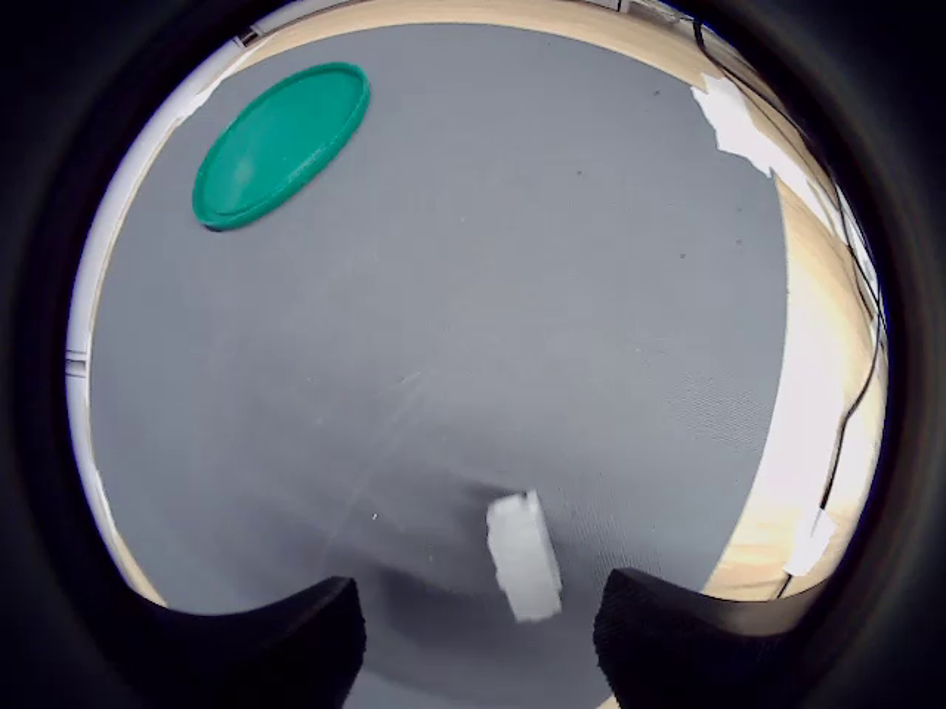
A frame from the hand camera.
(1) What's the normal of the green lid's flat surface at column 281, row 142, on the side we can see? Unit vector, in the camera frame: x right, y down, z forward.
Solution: [-0.11, -0.10, -0.99]
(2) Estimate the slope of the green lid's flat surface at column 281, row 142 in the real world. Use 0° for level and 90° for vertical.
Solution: 1 degree
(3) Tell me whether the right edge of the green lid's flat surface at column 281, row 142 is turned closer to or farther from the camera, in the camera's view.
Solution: closer
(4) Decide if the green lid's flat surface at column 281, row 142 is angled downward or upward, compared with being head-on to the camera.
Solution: up
